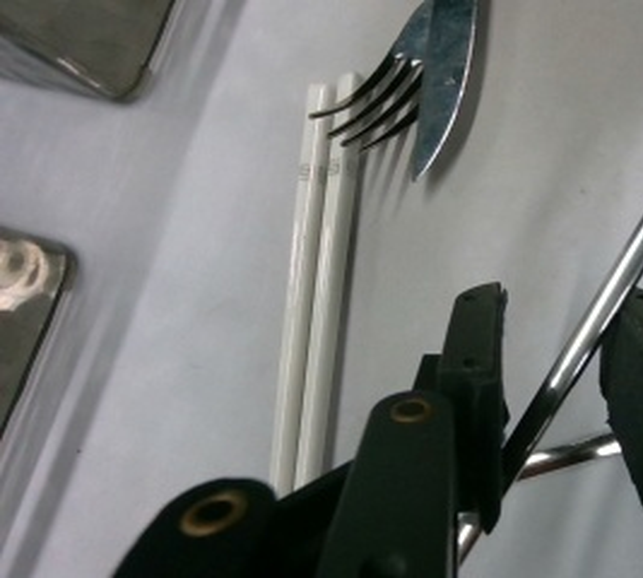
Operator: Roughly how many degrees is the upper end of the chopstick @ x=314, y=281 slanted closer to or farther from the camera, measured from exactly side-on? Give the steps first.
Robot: Ends: upper x=335, y=71; lower x=295, y=494
Axis, lower to upper (right, down, forward): [0.09, -0.99, 0.11]
Result: 8 degrees farther from the camera
